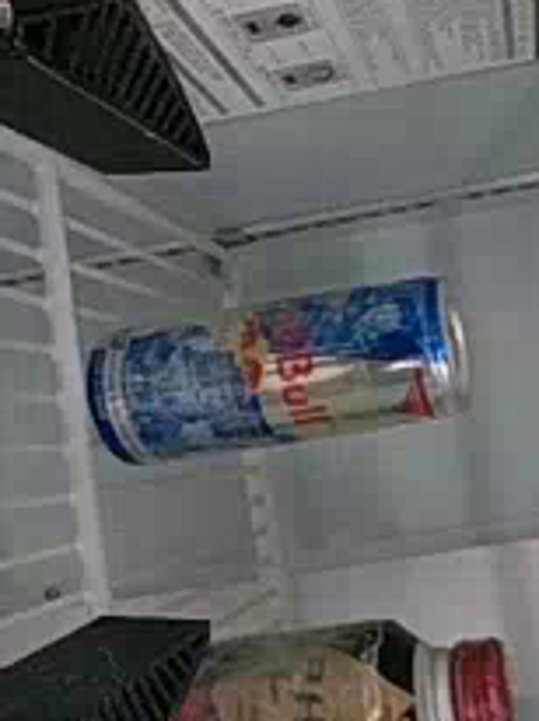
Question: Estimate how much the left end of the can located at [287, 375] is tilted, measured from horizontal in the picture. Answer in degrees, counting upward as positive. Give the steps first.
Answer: Ends: left [91, 412]; right [463, 341]
Result: -11

